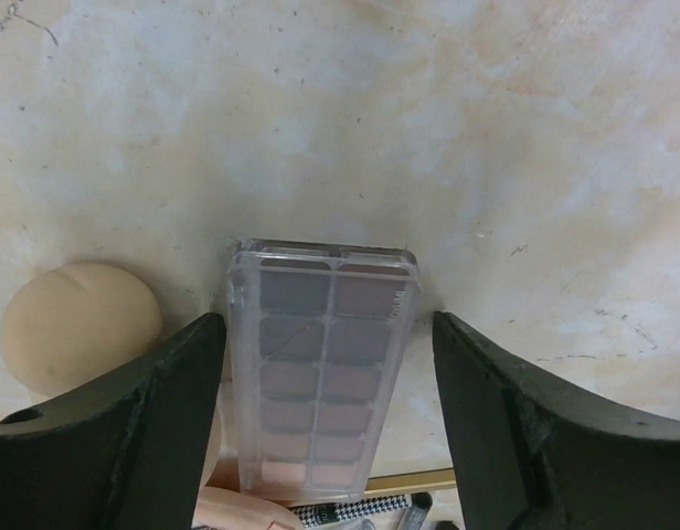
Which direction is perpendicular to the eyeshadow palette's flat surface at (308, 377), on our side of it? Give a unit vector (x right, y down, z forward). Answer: (0.03, 0.61, -0.79)
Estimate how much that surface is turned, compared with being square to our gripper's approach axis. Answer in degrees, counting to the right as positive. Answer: 1
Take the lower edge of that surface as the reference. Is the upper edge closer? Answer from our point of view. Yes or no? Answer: Yes
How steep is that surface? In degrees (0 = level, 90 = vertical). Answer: 2 deg
